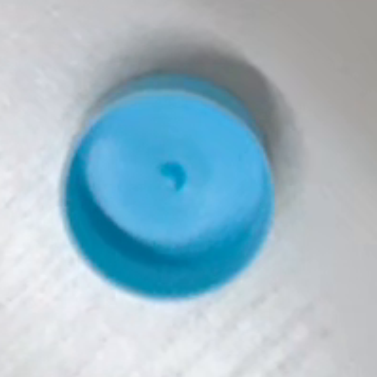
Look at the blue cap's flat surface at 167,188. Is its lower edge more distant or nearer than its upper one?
more distant

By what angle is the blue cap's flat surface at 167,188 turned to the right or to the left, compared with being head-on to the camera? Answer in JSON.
{"direction": "left", "degrees": 2}

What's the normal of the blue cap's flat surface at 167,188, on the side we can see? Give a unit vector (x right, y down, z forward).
[-0.02, 0.38, -0.92]

